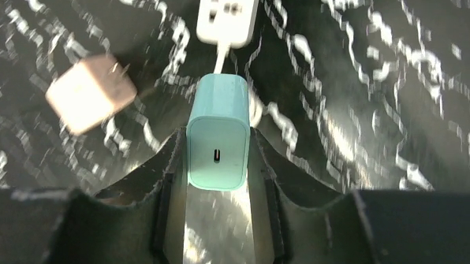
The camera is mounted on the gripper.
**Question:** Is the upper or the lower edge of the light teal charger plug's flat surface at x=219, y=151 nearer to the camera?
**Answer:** Upper.

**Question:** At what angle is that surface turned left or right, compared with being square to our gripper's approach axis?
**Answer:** Left by 3 degrees.

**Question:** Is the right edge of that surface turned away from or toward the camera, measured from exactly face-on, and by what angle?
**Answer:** Toward by 4 degrees.

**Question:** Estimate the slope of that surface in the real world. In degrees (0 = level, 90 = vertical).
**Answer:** 14 degrees.

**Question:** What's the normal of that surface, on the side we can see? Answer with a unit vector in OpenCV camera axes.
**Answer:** x=-0.02, y=0.51, z=-0.86

